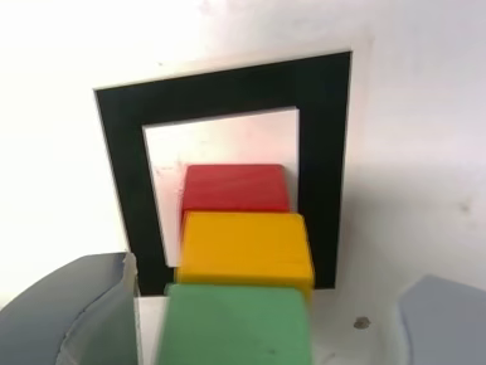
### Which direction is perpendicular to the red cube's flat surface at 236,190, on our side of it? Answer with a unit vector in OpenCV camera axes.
x=0.02, y=-0.91, z=-0.42

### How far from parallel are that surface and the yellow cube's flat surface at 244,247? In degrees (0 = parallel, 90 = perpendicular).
3 degrees.

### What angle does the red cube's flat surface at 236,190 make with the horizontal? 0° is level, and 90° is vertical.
90 degrees.

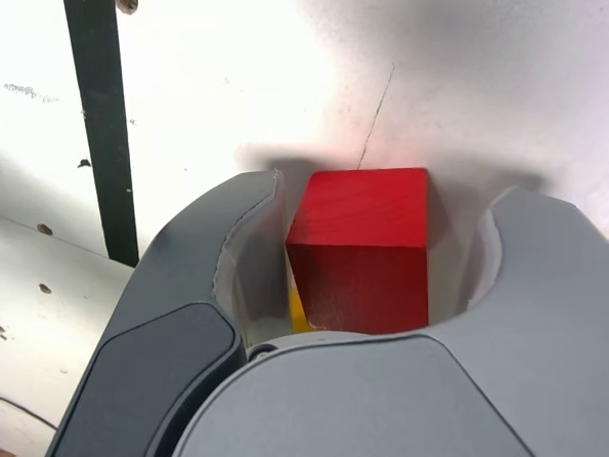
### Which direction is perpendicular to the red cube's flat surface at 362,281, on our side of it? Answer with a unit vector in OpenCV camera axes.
x=-0.20, y=0.58, z=-0.79

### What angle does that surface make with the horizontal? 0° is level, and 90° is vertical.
5 degrees.

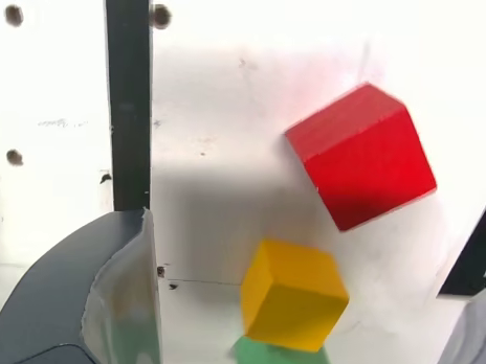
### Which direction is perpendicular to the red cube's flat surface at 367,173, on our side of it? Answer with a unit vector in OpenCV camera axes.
x=0.09, y=0.39, z=-0.92

